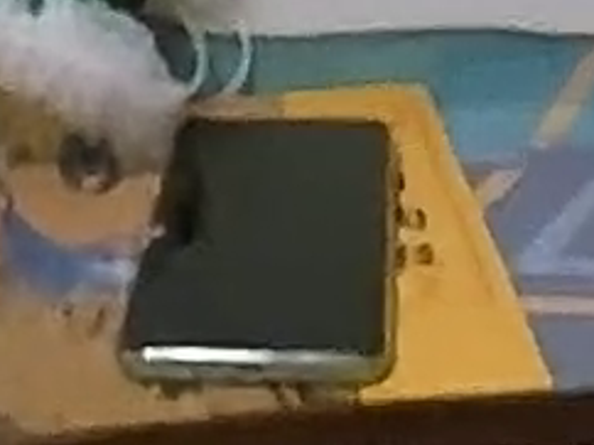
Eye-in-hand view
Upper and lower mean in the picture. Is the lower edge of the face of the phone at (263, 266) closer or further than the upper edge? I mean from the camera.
Closer.
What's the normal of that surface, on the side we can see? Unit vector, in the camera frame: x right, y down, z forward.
[0.02, -0.90, -0.44]
